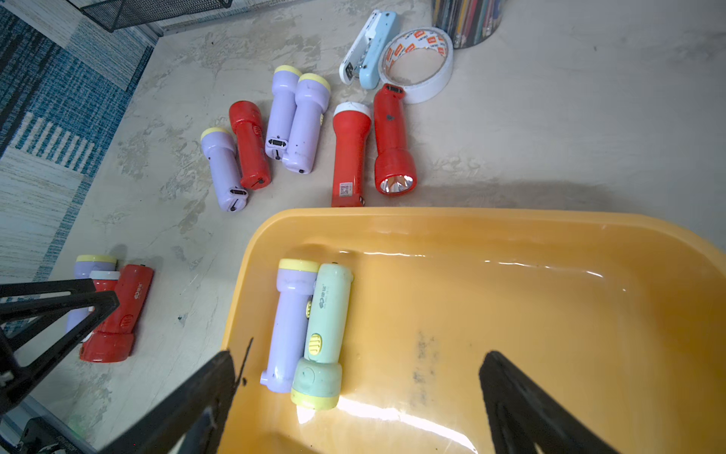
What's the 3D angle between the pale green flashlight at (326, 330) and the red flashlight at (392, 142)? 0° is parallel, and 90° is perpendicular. 11°.
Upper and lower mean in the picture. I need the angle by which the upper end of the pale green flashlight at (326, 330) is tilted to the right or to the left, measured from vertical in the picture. 9° to the right.
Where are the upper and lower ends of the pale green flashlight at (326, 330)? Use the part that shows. (337, 264) and (314, 409)
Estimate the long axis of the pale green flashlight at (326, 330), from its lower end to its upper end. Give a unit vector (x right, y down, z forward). [0.14, -0.95, 0.28]
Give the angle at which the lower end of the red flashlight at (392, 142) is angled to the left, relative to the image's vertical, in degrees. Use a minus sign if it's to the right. -5
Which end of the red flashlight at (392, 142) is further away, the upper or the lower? The upper end.
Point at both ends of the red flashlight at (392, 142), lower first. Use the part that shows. (396, 195) and (386, 83)
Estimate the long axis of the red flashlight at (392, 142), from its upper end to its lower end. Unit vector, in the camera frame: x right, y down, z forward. [0.04, 0.95, -0.32]
